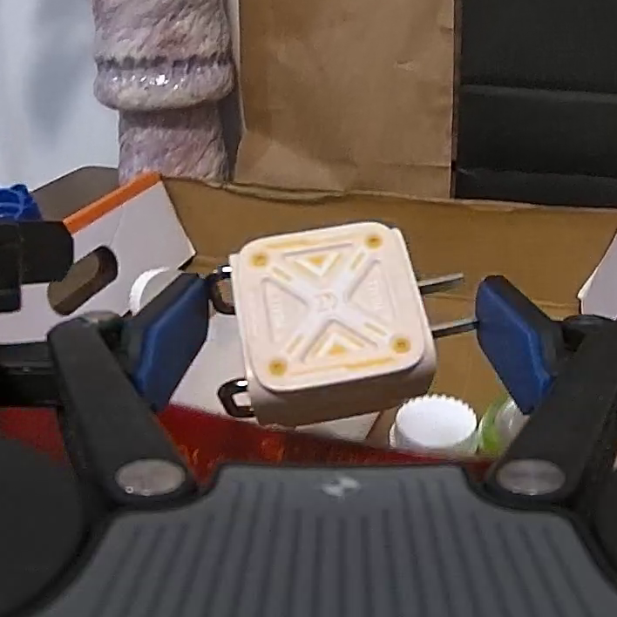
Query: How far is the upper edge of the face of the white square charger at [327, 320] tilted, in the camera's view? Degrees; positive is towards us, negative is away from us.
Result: -25
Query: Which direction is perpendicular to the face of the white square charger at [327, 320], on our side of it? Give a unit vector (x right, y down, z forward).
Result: [-0.02, -0.44, -0.90]
